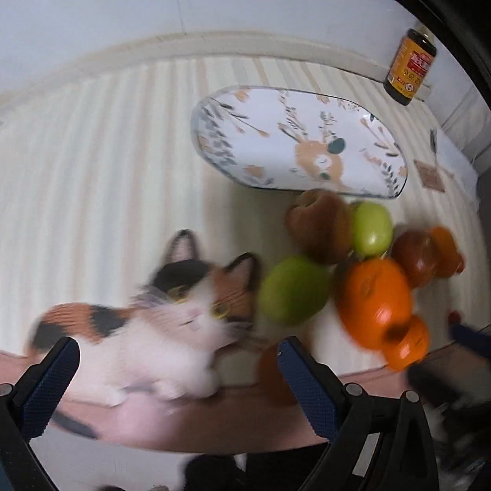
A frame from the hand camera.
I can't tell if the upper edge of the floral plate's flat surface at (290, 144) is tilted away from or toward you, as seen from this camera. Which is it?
away from me
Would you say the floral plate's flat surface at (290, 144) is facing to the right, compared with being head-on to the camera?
yep
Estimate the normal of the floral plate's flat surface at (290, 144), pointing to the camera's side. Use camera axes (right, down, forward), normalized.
x=0.10, y=-0.26, z=-0.96
